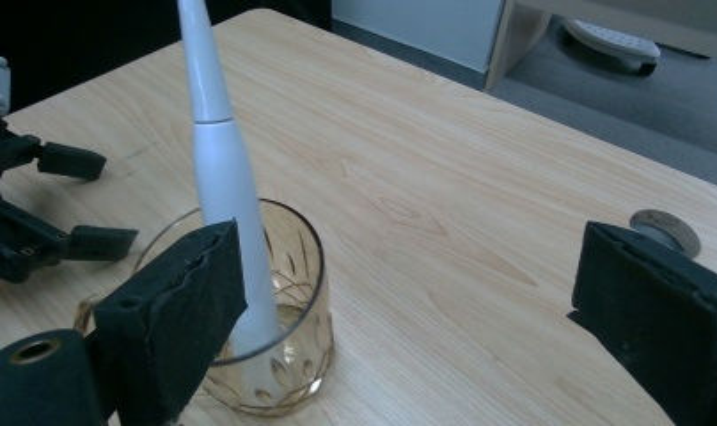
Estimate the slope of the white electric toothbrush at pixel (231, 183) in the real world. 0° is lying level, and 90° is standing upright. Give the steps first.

Ends: lower (275, 343); upper (182, 0)
Axis, upper to lower (right, down, forward): (0.14, 0.93, 0.34)
Up: (-0.02, -0.63, -0.78)
Result: 59 degrees

